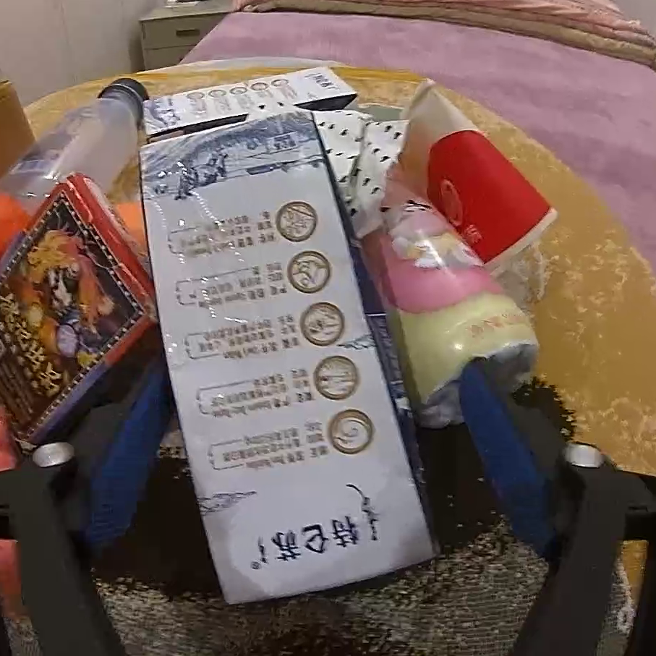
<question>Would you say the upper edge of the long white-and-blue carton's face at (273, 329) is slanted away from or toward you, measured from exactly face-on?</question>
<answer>Away.</answer>
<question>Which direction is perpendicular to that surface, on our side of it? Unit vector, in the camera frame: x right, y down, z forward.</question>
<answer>(0.10, -0.16, -0.98)</answer>
